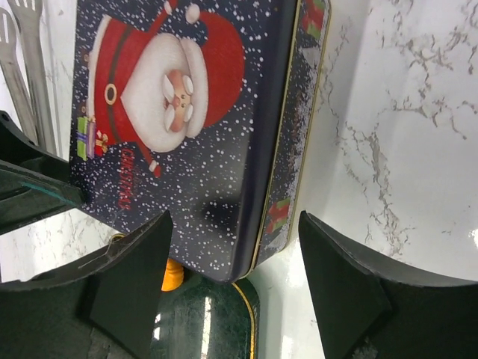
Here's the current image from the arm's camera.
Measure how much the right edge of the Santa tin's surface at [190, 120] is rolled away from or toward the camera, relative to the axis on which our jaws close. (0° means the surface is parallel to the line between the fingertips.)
33° toward

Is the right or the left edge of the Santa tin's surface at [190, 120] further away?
Left

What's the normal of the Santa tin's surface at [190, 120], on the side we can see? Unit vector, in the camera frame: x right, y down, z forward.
x=-0.54, y=0.11, z=-0.83

